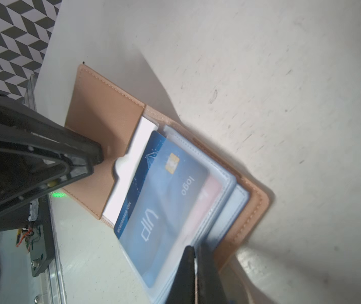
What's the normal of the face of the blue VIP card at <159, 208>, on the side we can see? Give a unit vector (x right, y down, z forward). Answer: [-0.54, -0.05, -0.84]
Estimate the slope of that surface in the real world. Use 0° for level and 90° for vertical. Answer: 5°
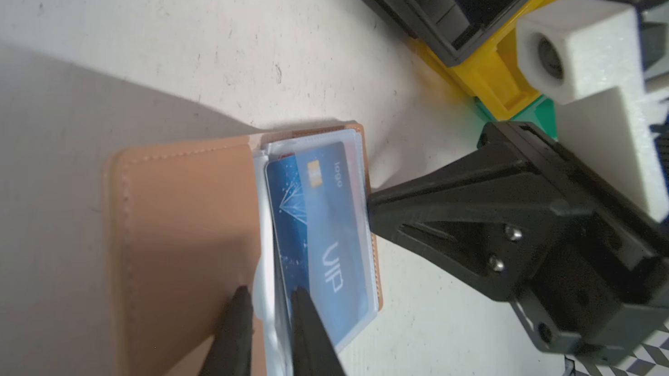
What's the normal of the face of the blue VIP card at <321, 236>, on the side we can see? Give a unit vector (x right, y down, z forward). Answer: [0.81, 0.09, -0.57]
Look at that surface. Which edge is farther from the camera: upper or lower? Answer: the lower edge
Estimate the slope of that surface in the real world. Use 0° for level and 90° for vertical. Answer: 3°
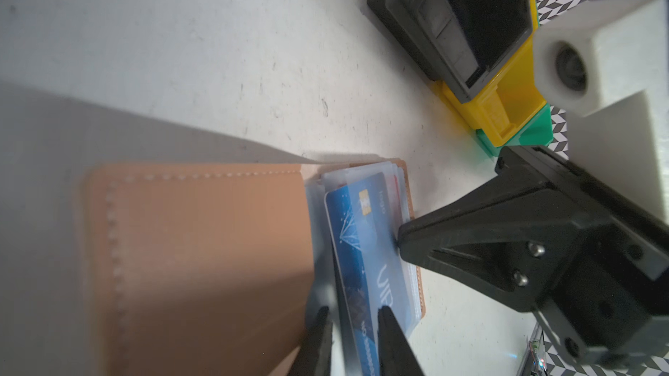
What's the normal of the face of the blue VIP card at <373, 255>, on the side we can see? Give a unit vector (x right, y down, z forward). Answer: [0.76, -0.06, -0.64]
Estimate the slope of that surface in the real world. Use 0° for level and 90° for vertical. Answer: 4°
